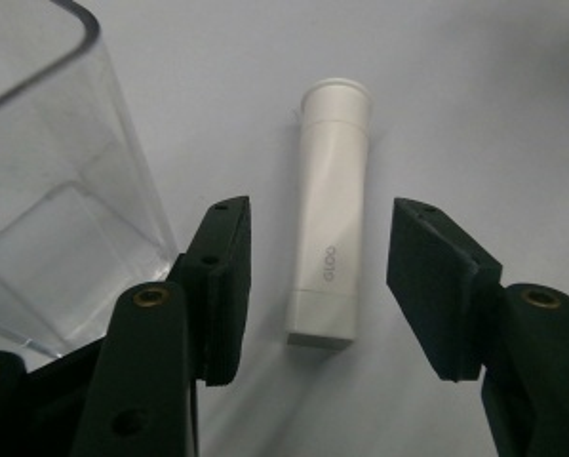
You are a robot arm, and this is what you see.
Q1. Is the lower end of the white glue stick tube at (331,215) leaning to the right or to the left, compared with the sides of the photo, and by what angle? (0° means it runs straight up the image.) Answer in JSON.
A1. {"direction": "left", "degrees": 4}

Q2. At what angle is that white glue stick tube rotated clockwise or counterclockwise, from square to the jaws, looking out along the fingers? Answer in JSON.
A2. {"direction": "CW", "degrees": 8}

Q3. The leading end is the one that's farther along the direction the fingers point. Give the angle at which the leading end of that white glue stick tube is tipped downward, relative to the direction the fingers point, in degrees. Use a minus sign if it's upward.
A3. -47

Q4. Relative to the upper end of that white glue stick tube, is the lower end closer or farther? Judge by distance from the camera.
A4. Closer

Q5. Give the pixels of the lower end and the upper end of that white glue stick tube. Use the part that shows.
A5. (322,347) and (340,79)

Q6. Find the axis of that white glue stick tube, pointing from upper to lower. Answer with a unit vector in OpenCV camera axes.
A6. x=-0.11, y=0.90, z=-0.43

